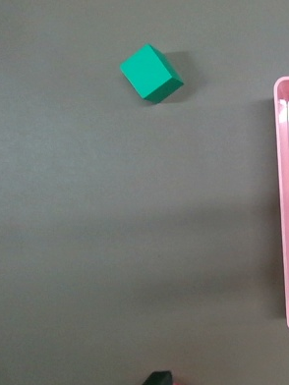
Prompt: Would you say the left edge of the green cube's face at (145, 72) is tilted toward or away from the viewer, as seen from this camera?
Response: away from the viewer

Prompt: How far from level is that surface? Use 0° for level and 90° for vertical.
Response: 3 deg

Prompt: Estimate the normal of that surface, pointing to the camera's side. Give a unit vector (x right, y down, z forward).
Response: (-0.36, 0.17, -0.92)

